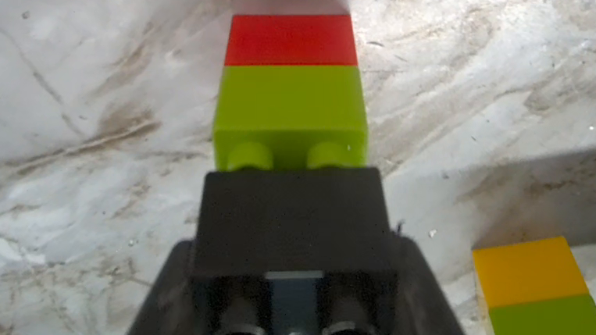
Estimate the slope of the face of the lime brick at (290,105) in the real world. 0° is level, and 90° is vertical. 90°
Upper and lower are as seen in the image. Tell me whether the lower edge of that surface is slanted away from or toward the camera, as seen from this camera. toward the camera
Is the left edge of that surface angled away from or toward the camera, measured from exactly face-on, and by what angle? away from the camera by 1°
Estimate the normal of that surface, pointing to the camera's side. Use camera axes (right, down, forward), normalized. [-0.01, -0.67, -0.74]
